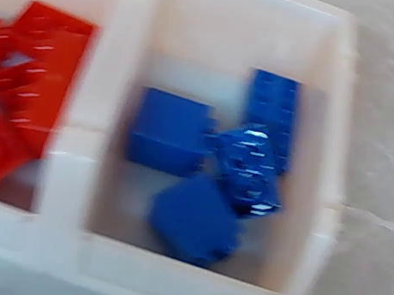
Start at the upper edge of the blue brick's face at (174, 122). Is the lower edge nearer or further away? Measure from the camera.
Nearer

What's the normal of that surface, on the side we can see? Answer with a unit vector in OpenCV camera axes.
[0.10, -0.47, -0.88]

